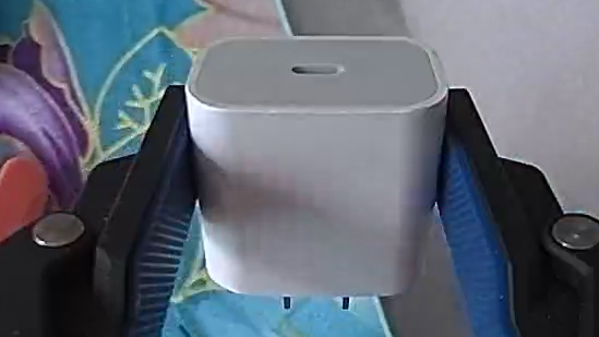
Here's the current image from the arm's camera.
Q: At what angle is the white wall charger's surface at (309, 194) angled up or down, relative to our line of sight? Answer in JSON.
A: {"direction": "down", "degrees": 40}
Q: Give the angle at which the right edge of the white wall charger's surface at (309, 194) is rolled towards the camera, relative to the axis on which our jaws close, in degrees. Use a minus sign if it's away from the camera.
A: 3
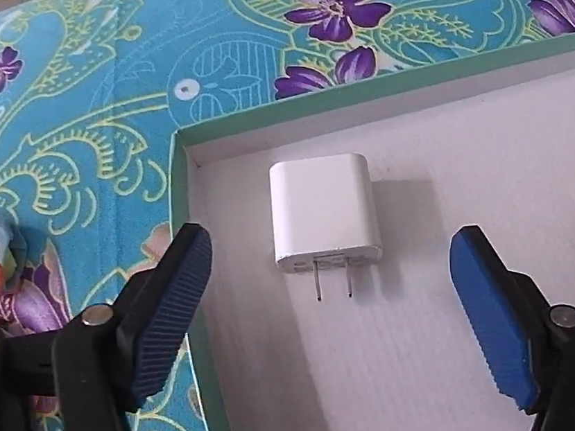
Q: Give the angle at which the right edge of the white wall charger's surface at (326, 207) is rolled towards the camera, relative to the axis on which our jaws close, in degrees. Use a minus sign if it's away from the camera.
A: 2
